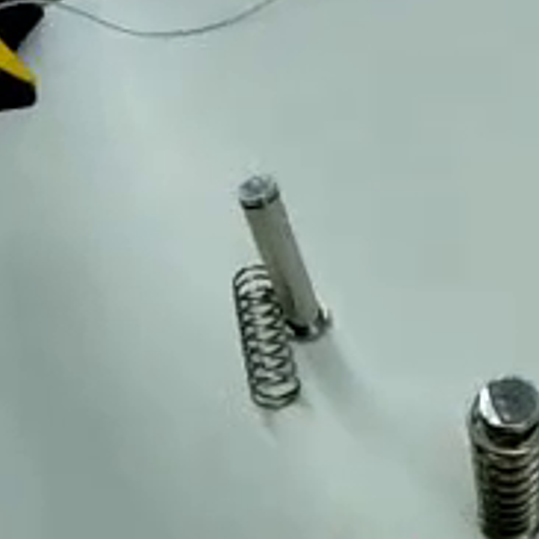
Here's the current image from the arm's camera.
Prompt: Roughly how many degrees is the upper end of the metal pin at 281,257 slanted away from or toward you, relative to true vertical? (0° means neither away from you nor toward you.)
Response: 1 degree toward.

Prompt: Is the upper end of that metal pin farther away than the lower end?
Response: No.

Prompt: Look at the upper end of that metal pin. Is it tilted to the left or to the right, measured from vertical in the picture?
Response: Left.

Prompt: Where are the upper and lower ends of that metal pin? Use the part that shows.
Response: 252,176 and 314,337

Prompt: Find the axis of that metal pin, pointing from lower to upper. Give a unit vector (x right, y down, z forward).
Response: [-0.29, -0.69, -0.67]

